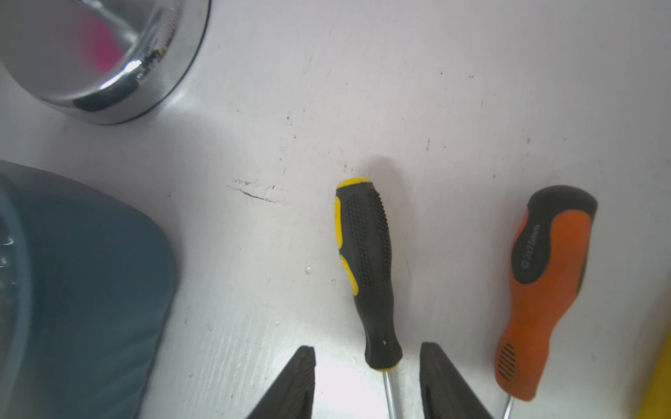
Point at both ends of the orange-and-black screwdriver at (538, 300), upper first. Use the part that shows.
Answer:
(571, 186) and (503, 417)
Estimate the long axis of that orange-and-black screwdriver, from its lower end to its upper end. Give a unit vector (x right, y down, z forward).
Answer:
(0.16, -0.98, -0.12)
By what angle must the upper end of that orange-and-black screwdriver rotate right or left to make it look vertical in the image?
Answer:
Turn it 16 deg left
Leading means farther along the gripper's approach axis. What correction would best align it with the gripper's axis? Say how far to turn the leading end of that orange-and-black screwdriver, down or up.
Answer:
Turn it 72 deg down
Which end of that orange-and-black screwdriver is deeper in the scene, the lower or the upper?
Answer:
Lower
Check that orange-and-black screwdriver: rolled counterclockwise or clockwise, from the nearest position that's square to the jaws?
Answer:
Clockwise
